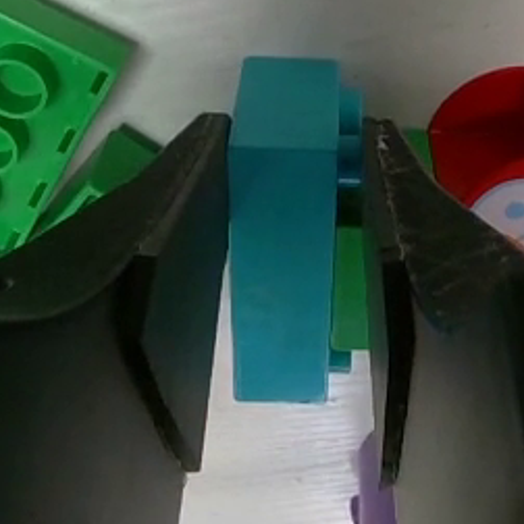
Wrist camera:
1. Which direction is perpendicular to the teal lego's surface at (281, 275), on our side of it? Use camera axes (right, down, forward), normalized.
x=-0.08, y=0.67, z=-0.74
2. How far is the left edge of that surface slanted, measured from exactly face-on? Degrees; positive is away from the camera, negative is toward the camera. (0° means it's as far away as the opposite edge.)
5
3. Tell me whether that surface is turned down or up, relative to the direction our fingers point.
Up
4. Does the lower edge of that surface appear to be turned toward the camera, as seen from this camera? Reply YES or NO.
NO
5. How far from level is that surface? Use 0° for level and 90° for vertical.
1°
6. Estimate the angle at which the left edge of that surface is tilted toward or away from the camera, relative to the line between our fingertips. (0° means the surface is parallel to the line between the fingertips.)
0°
